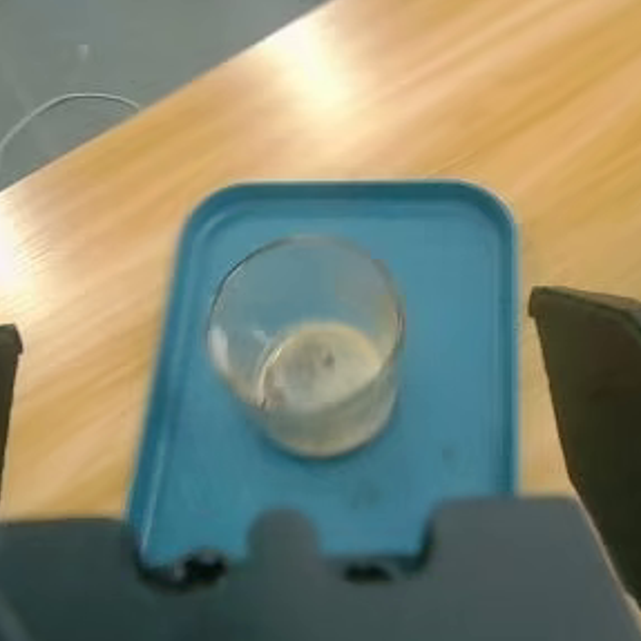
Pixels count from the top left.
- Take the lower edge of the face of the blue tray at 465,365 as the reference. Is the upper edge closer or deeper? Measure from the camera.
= deeper
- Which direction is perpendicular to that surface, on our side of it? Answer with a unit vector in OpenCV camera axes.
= [-0.12, -0.41, -0.90]
